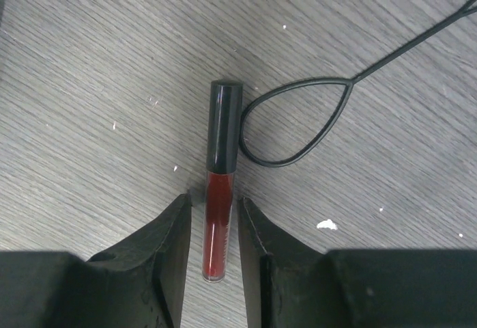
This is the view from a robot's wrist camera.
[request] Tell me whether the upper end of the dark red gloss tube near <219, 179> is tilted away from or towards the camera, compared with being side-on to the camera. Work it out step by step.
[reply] Ends: upper <226, 80>; lower <213, 282>
Axis, lower to upper (right, down, forward): x=0.08, y=-0.91, z=-0.41
Result: towards
